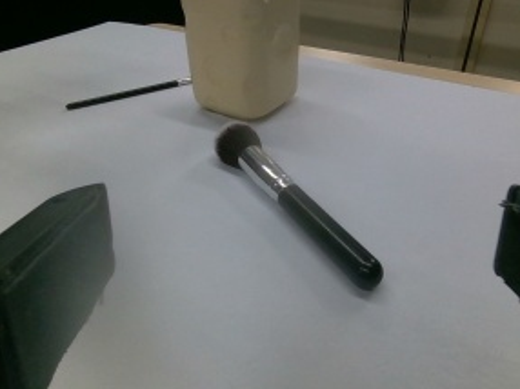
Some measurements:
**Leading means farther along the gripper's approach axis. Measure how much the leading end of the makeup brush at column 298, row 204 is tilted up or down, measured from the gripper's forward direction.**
15 deg up

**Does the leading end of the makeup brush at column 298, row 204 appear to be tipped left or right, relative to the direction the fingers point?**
Left

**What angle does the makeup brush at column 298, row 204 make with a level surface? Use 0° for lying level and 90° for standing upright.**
0 deg

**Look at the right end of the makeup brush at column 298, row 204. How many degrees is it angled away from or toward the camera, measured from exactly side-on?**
43 deg toward

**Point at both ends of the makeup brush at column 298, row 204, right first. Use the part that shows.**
column 379, row 282 and column 221, row 131

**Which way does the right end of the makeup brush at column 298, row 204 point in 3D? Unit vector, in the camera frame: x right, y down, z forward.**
x=0.49, y=0.52, z=-0.70

